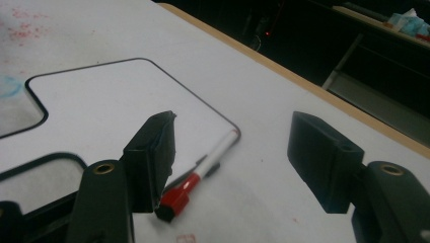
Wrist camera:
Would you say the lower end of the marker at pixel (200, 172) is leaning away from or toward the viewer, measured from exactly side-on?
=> toward
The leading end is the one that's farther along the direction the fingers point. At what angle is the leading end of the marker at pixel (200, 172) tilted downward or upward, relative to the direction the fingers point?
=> 12 degrees up
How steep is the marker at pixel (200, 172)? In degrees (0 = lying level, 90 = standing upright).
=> 2 degrees
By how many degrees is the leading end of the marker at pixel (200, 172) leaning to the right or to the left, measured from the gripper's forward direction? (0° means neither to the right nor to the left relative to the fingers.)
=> 30 degrees right
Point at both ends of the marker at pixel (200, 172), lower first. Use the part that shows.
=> (159, 218) and (236, 130)
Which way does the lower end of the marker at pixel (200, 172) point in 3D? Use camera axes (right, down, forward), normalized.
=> (-0.48, 0.44, -0.76)
